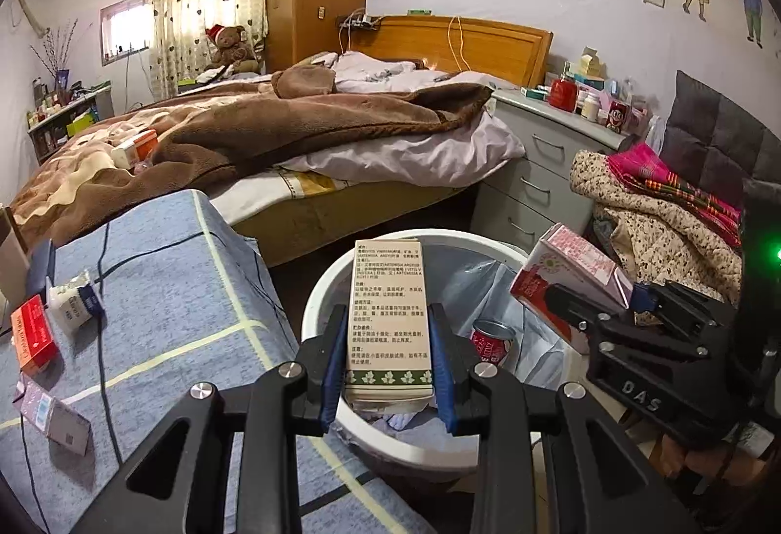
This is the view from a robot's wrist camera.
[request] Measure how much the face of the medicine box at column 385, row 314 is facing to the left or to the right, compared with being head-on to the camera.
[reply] To the right by 1°
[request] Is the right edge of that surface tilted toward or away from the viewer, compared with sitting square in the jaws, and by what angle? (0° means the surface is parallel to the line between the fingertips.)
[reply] 0°
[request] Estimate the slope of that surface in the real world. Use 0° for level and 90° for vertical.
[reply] 9°
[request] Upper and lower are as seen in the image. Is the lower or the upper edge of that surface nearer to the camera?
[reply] The lower edge
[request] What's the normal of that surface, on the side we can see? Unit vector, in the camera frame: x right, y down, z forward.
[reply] (0.03, -0.62, -0.79)
